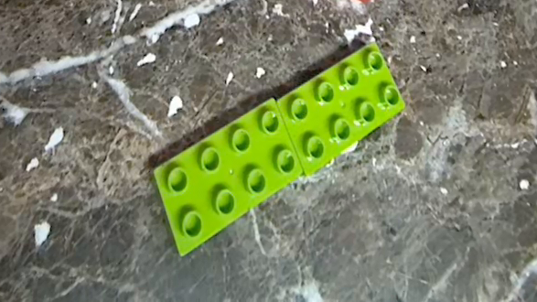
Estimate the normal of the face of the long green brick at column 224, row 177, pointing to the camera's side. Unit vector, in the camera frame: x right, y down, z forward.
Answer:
x=0.32, y=-0.07, z=-0.94
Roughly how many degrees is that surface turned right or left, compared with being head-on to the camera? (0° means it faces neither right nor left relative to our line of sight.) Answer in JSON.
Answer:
{"direction": "right", "degrees": 15}
